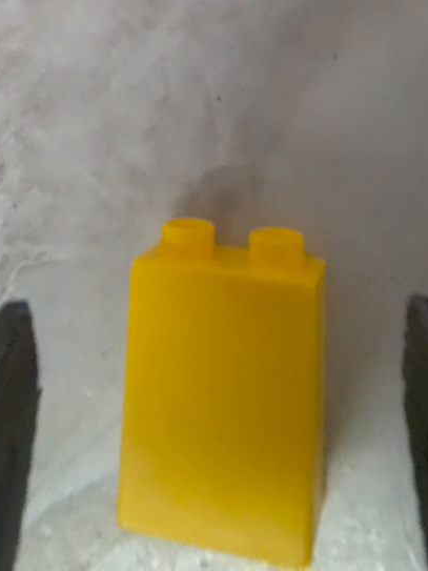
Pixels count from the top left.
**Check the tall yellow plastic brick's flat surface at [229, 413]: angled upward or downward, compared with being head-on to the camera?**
Down.

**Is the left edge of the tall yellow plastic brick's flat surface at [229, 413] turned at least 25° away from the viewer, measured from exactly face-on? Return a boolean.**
False

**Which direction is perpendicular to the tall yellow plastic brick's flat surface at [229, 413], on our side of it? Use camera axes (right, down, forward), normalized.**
[-0.27, 0.24, -0.93]

